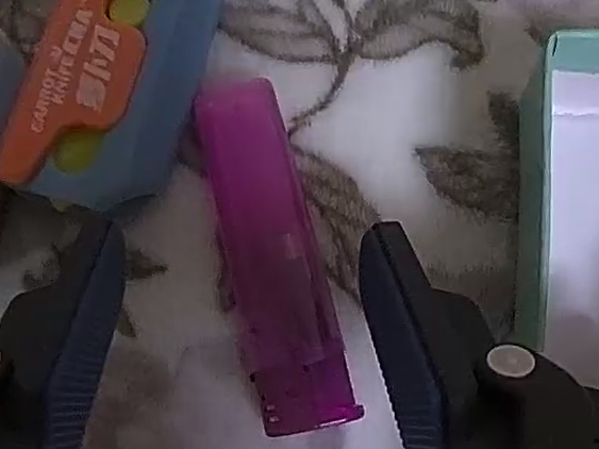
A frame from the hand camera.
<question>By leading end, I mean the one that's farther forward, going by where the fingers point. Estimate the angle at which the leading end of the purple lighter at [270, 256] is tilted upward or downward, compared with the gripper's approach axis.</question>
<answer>upward by 45 degrees</answer>
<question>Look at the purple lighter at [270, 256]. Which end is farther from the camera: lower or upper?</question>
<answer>the upper end</answer>
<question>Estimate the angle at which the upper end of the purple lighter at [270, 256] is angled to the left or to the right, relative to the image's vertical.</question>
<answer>to the left by 13 degrees</answer>
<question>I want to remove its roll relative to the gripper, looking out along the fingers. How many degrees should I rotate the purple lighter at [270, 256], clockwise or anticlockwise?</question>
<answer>turn it clockwise by 16 degrees</answer>
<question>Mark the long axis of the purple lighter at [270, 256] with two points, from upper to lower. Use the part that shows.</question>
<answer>[229, 78] and [312, 433]</answer>
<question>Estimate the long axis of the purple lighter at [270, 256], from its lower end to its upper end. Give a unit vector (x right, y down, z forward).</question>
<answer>x=-0.24, y=-0.94, z=0.24</answer>
